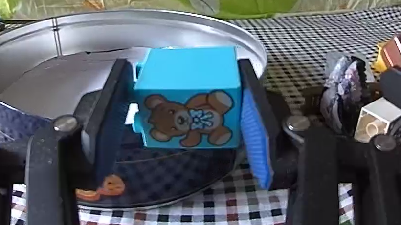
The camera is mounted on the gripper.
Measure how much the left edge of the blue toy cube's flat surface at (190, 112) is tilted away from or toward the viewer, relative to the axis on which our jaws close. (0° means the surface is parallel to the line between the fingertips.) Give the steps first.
Normal (right, down, forward): x=-0.06, y=0.66, z=-0.75
Line between the fingertips: x=1.00, y=-0.01, z=0.08
Result: Away by 7 degrees.

